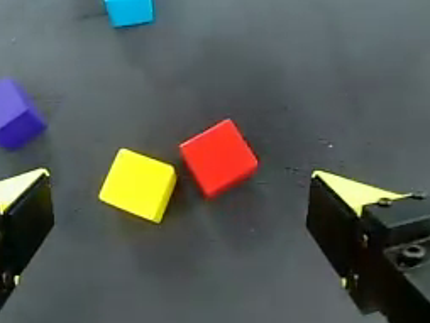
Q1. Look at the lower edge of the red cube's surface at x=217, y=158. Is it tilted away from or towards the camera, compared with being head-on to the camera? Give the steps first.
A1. Normal (right, down, forward): (0.01, -0.21, -0.98)
Result: towards

